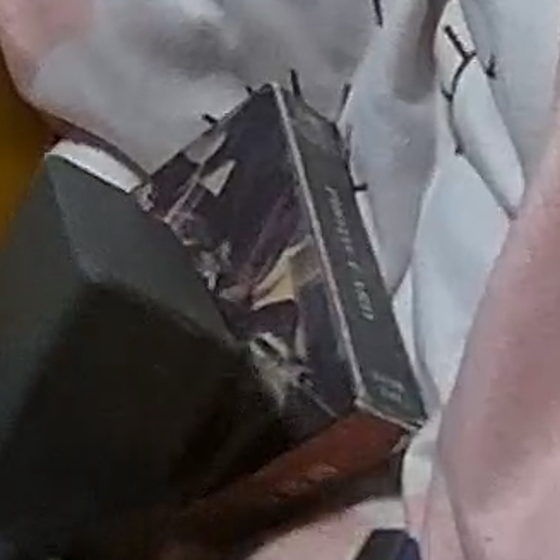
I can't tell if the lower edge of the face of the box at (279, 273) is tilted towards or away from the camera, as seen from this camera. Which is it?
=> towards
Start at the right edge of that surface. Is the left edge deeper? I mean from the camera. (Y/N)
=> Y
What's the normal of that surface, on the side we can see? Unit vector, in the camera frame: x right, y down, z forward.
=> x=-0.63, y=-0.35, z=-0.69
